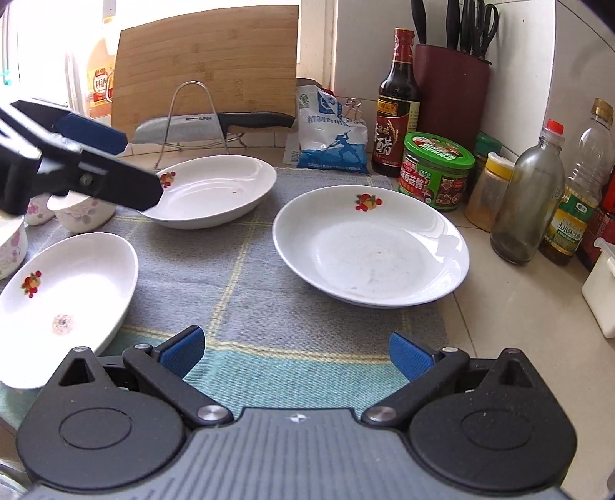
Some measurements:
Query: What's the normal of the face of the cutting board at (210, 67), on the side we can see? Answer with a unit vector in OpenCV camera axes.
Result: x=0.05, y=0.33, z=-0.94
